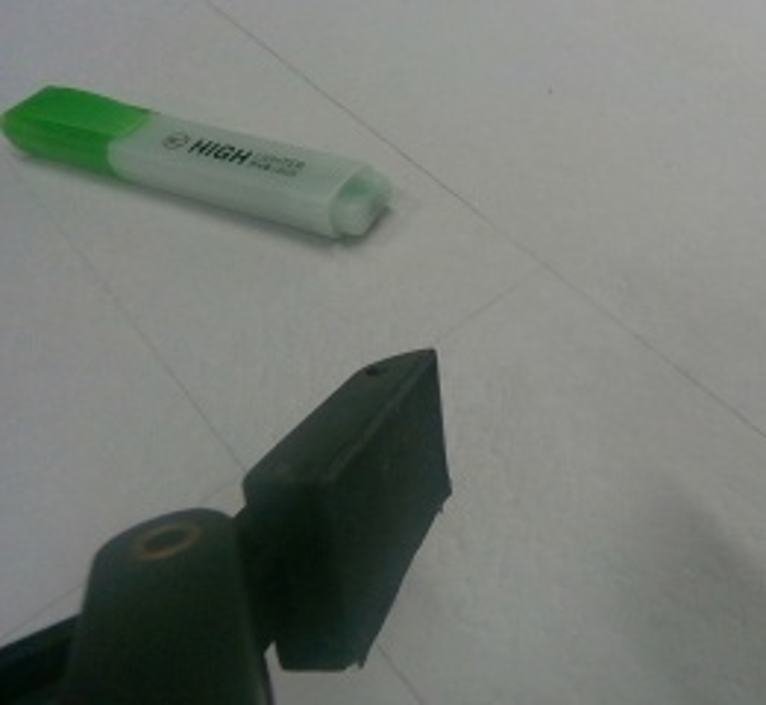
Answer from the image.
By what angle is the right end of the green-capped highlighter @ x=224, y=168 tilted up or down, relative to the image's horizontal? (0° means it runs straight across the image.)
16 degrees down
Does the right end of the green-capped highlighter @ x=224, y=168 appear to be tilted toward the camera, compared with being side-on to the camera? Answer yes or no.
yes
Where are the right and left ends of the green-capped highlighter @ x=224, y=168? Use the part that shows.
x=385, y=213 and x=5, y=106
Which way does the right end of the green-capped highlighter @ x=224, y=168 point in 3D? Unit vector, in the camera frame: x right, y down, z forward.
x=0.84, y=0.28, z=-0.47
